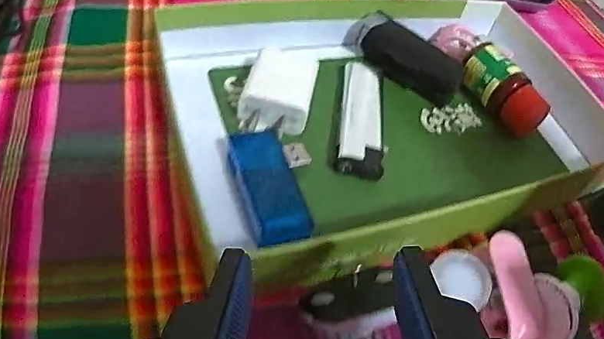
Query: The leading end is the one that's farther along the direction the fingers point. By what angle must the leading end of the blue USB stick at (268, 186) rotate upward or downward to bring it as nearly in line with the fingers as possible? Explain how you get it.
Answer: Ends: upper (247, 128); lower (290, 245)
Axis, lower to upper (right, down, forward): (-0.32, -0.77, 0.55)
Fingers: (0.02, -0.33, 0.94)
Result: Turn it downward by 35 degrees.
